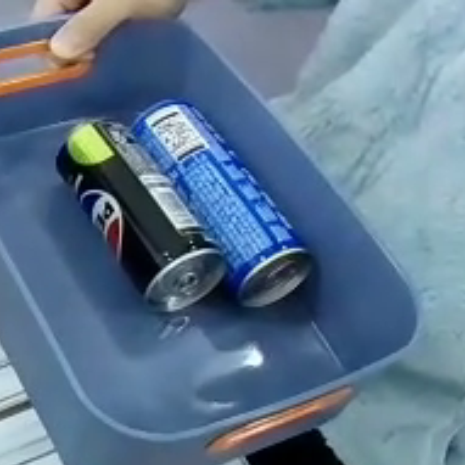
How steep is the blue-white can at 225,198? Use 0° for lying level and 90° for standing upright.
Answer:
1°
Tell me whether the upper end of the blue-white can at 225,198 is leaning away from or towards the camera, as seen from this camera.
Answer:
away
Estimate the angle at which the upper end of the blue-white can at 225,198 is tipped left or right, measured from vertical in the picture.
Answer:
34° left
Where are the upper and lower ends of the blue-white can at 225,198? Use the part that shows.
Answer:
158,104 and 287,295
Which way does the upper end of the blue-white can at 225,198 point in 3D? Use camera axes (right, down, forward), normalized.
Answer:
[-0.47, -0.75, 0.47]
